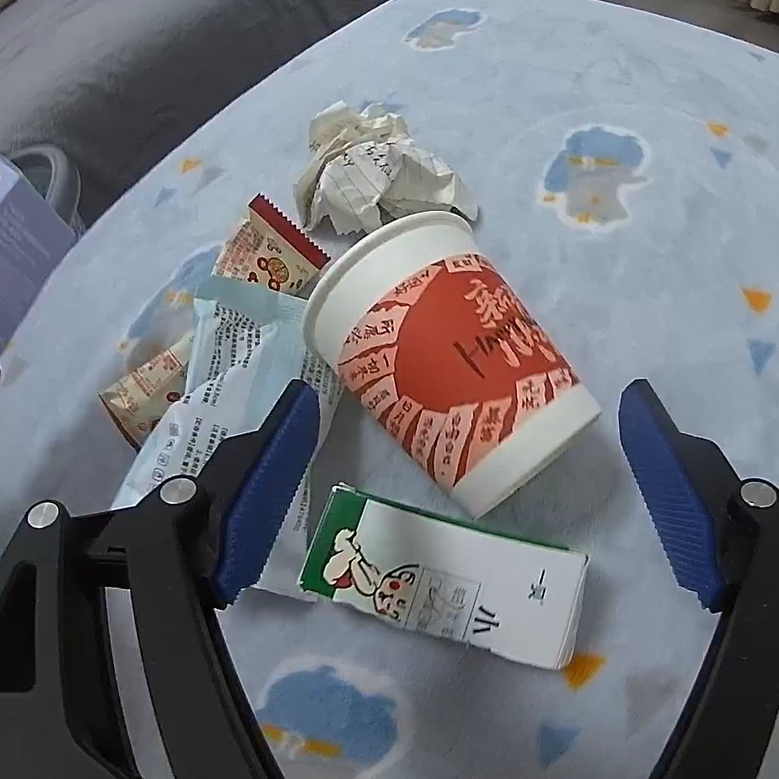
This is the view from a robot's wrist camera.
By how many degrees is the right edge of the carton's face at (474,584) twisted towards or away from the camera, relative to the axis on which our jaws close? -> Towards by 6°
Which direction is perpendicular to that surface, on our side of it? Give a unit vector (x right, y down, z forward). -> (-0.24, -0.33, -0.91)
